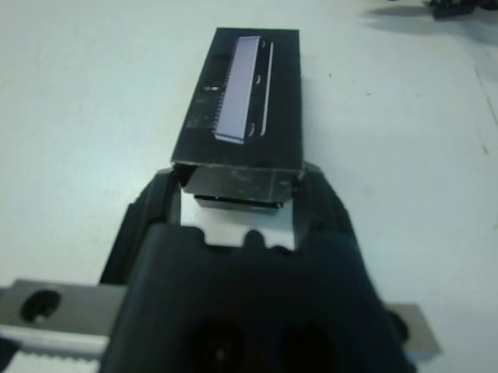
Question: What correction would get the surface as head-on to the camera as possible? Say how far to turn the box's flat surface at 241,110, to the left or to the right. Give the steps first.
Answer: Normal (right, down, forward): (-0.01, -0.49, -0.87)
Result: turn it to the right by 3°

